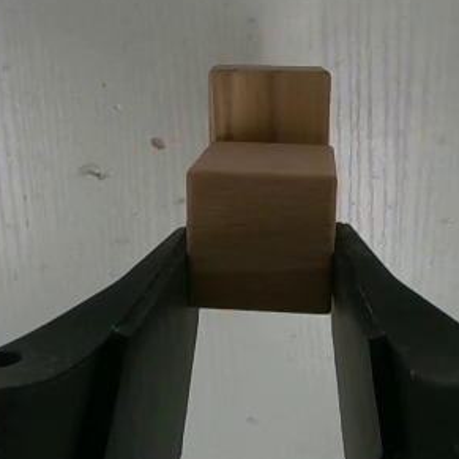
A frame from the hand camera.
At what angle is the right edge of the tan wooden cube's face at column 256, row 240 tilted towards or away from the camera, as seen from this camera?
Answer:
Towards the camera by 3°
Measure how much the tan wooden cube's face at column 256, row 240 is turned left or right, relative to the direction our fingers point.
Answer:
0°
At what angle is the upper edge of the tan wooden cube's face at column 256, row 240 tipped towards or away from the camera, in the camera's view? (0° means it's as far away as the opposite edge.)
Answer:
Towards the camera by 15°
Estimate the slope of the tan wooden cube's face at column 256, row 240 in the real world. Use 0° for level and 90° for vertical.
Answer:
7°
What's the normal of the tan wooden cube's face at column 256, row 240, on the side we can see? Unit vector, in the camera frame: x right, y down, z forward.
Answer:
x=-0.10, y=0.25, z=-0.96
